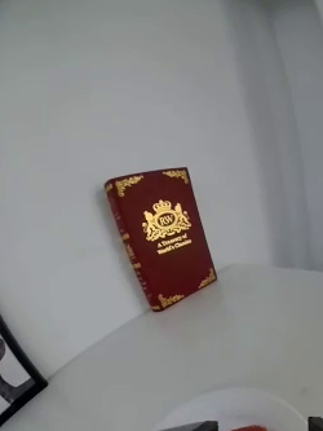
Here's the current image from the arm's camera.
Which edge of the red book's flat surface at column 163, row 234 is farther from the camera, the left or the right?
right

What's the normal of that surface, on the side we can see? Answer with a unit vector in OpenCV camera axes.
x=0.39, y=-0.18, z=-0.91

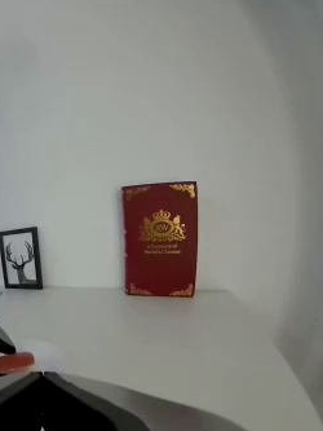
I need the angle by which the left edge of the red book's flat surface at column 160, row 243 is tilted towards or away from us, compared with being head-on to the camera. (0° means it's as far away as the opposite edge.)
3° towards

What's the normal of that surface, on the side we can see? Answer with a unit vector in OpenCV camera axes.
x=0.06, y=0.00, z=-1.00

